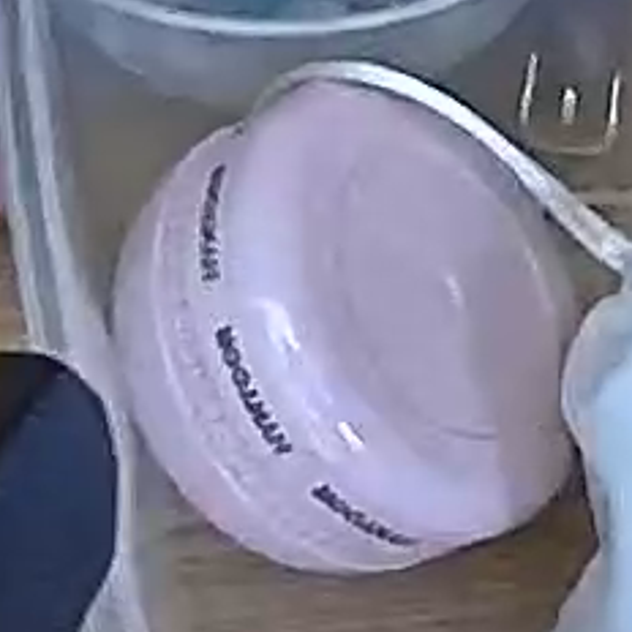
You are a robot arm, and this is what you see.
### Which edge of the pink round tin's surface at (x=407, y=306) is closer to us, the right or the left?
left

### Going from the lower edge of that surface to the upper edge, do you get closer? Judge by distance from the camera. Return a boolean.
false

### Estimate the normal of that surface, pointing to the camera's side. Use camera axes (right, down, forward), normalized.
[0.52, -0.26, -0.81]

